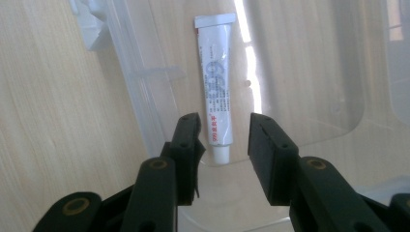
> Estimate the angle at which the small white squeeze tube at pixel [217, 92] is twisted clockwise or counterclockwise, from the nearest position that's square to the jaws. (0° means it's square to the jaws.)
counterclockwise by 5 deg
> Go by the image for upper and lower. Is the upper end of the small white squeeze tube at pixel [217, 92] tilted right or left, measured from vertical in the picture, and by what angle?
left by 4 deg
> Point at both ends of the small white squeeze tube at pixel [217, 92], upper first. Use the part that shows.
[211, 14] and [222, 164]
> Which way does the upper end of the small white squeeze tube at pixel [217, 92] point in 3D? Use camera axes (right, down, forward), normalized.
(-0.07, -1.00, -0.07)
